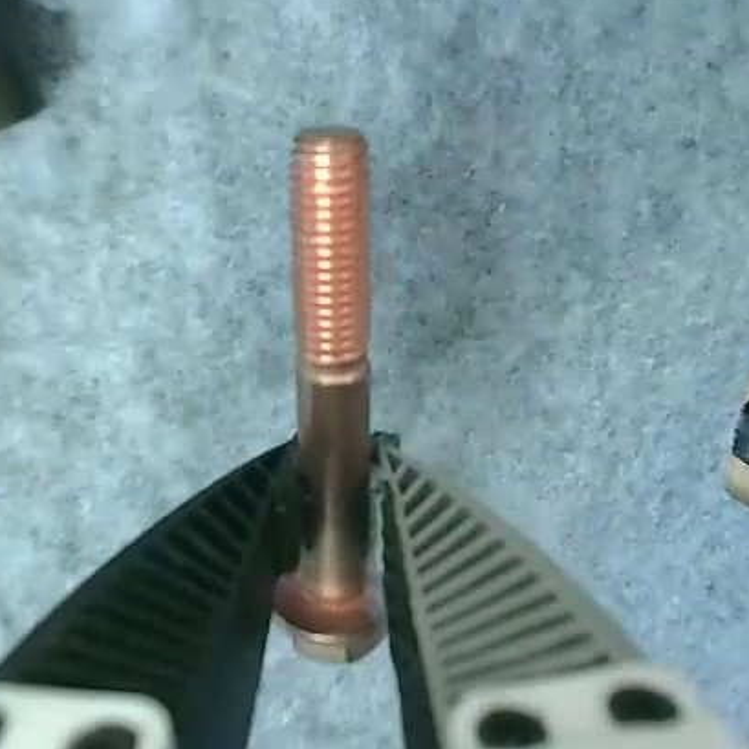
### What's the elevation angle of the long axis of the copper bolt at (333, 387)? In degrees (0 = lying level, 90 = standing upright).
9°.

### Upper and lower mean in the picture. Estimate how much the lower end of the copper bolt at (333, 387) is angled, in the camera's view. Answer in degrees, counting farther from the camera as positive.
26

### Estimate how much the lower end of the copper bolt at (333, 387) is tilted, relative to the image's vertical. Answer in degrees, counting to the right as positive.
1

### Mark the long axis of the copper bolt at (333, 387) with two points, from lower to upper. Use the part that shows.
(337, 660) and (329, 130)

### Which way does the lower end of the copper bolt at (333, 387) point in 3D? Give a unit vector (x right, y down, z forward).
(0.00, 0.92, 0.38)

